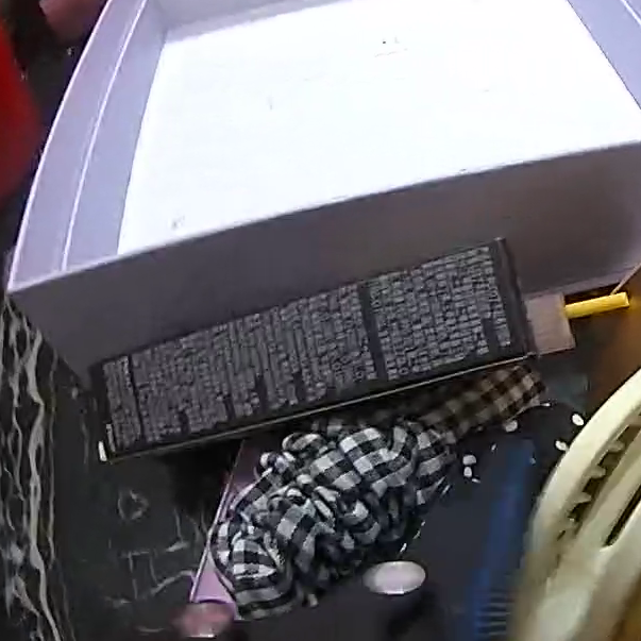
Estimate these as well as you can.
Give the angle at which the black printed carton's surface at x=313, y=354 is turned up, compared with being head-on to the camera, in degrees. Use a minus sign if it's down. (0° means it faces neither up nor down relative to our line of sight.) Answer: 2
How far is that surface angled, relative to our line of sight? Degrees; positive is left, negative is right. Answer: 27
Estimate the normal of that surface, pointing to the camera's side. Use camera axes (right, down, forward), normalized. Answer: (-0.44, -0.09, -0.89)
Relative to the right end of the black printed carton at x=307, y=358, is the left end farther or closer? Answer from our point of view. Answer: Farther.
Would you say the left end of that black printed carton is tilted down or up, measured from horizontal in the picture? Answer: Down.
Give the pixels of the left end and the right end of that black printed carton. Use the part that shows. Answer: x=95, y=423 and x=525, y=293
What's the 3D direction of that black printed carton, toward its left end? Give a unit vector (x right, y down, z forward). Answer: (-0.87, 0.27, 0.41)
